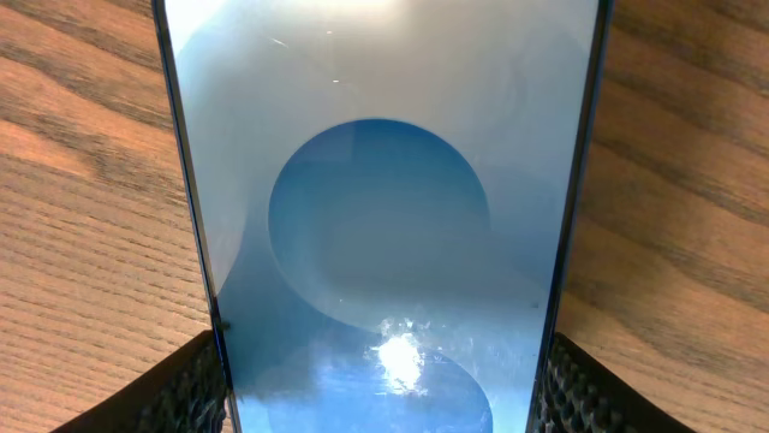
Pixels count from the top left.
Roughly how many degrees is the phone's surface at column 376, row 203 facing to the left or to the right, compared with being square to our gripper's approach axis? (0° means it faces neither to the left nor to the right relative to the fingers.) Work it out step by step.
Normal (right, down, forward): (-0.04, 0.33, -0.94)
Fingers: (0.01, -0.44, 0.90)
Result: 2° left
